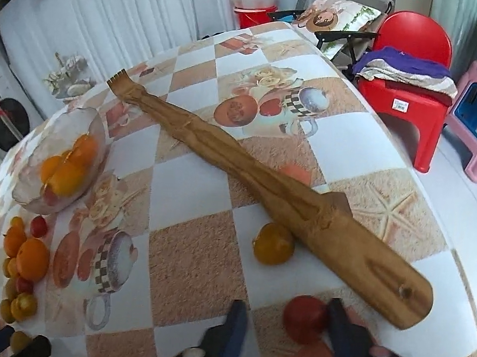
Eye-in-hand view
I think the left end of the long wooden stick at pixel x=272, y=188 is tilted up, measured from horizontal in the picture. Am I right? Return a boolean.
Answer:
True
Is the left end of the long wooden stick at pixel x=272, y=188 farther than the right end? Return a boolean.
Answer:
True
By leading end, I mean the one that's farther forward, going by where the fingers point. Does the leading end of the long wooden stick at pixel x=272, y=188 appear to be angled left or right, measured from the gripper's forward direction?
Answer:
Left.
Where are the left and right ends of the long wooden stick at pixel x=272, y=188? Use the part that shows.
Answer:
x=110, y=79 and x=426, y=314
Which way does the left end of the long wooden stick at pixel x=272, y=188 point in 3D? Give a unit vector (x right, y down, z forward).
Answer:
(-0.62, -0.49, 0.61)
